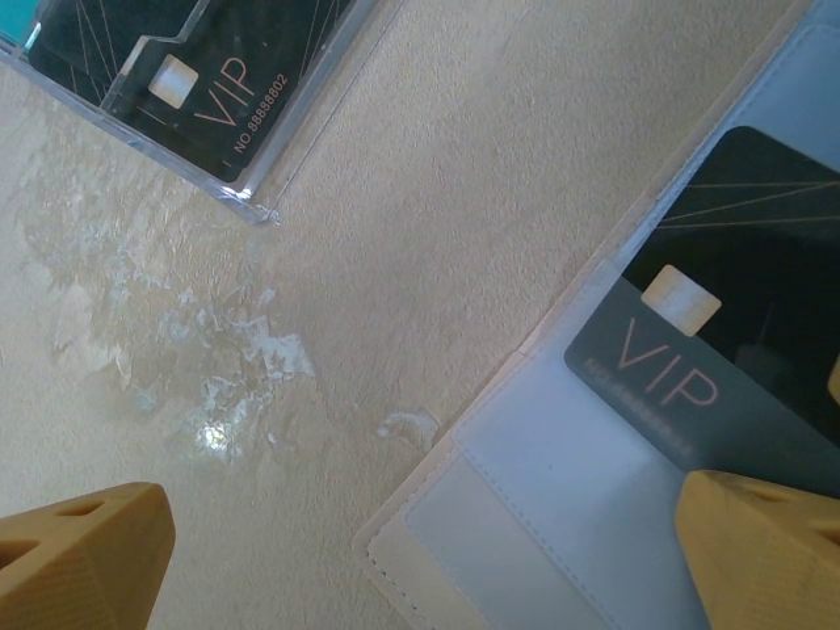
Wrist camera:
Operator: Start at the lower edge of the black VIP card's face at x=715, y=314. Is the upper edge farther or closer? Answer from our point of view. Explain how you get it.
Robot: Normal (right, down, forward): x=-0.46, y=-0.24, z=-0.85
Result: farther
